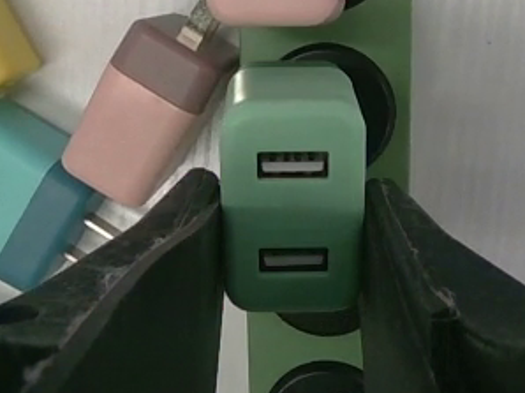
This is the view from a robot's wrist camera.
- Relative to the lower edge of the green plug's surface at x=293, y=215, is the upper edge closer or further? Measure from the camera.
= Closer
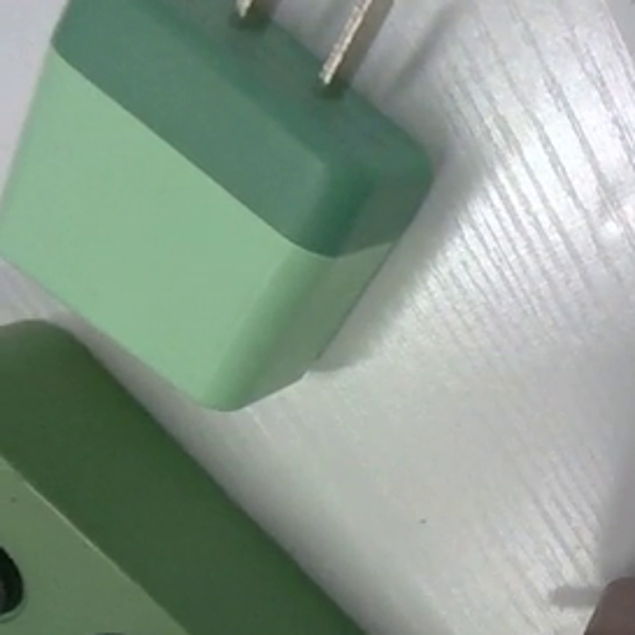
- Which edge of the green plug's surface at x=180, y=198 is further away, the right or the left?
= Left
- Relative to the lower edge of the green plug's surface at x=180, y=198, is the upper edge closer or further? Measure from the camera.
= Closer
